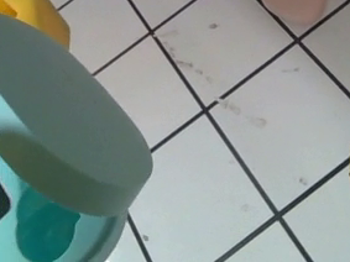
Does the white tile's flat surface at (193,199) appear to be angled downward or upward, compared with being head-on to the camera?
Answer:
Up.
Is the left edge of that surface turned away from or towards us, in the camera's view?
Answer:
Away.
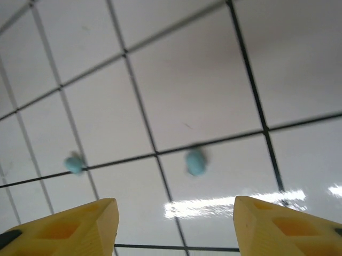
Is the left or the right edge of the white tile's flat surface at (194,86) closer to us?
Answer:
Right.
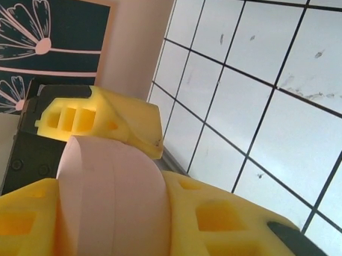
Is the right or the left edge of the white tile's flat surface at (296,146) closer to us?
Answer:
Right.
